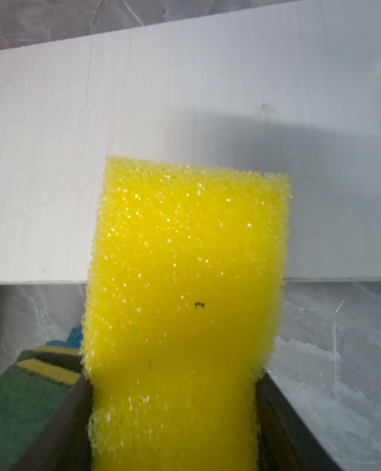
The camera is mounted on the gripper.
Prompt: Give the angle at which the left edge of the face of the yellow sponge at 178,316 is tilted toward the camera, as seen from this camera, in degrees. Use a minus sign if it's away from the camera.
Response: 0

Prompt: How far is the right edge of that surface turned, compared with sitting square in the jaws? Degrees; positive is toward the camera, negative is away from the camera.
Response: 0

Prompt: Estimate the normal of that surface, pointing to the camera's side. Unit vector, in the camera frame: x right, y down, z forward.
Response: (0.05, -0.15, -0.99)

